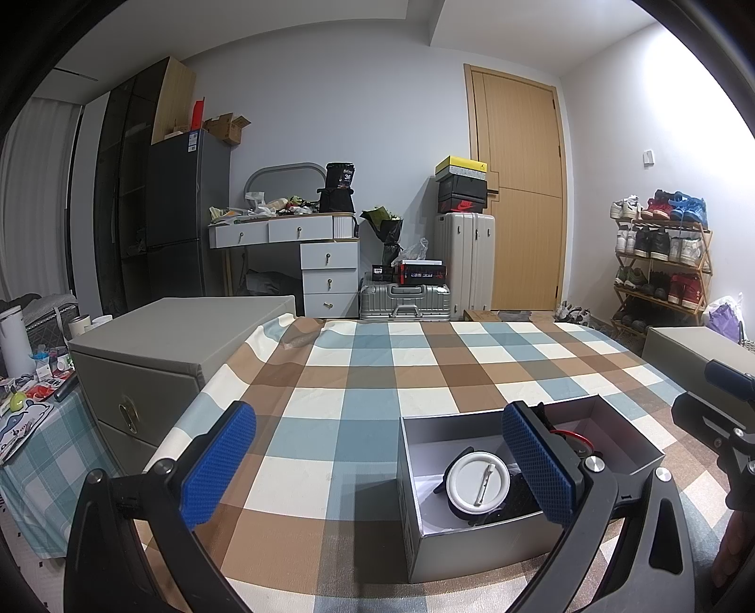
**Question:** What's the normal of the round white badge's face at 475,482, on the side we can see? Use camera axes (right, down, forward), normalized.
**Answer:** [-0.10, -0.65, -0.75]

